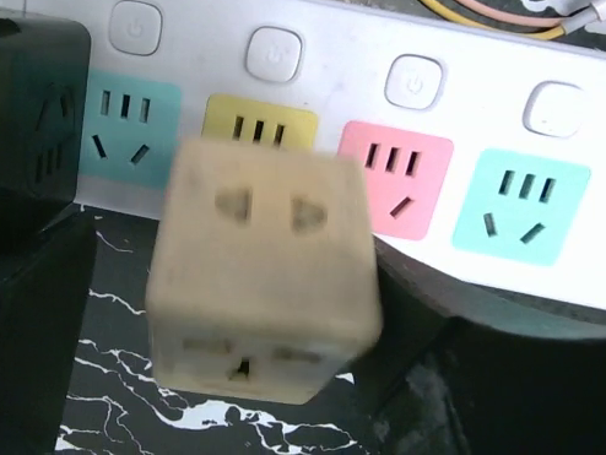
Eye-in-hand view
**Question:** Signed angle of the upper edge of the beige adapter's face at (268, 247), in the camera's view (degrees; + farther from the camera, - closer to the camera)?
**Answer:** 28

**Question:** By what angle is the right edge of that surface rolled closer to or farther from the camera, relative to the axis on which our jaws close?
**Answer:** Farther from the camera by 7 degrees.

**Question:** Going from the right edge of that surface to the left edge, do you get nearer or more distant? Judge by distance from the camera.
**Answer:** Nearer.

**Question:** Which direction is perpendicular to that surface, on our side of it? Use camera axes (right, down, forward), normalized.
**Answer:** [0.26, -0.50, -0.83]

